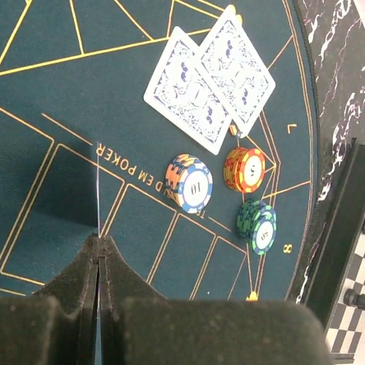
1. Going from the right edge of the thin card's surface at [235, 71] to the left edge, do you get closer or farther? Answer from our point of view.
Closer.
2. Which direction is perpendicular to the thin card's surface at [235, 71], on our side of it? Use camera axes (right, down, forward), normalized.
[0.69, 0.05, -0.72]
